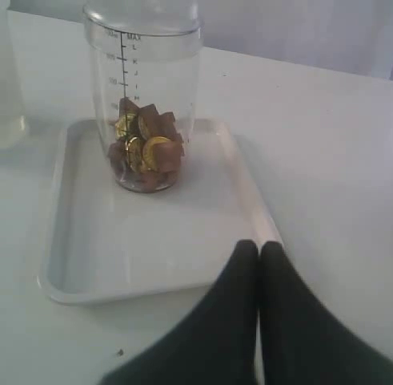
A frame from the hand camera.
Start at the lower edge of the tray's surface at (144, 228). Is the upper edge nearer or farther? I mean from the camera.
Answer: Farther
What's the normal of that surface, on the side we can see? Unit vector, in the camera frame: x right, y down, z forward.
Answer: x=0.07, y=-0.77, z=-0.63
